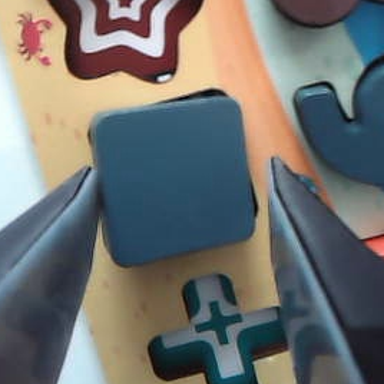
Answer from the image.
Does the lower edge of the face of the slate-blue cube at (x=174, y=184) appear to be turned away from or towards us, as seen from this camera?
away from us
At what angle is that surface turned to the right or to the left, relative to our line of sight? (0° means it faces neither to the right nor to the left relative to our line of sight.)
to the right by 8°
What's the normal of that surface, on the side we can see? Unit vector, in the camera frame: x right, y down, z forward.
[0.16, 0.29, -0.94]
